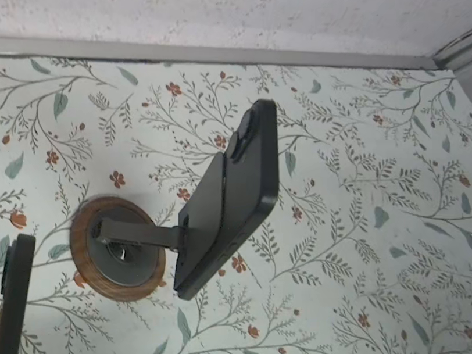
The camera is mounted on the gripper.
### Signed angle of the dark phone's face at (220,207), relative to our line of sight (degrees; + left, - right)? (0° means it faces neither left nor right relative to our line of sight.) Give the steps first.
Normal (right, down, forward): (-0.93, -0.17, -0.31)
Result: 72

